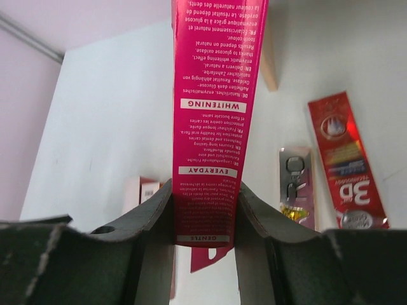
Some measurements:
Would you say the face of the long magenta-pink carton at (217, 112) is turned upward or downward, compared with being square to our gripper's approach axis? Up.
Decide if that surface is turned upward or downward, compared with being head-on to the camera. Down.
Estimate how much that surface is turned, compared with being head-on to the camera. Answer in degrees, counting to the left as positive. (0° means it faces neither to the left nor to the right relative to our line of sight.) -5
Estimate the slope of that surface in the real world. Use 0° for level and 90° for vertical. 48 degrees.
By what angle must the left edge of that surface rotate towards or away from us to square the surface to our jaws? Turn it away from us by 3 degrees.
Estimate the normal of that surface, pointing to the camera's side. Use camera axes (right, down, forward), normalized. x=0.03, y=0.38, z=-0.92
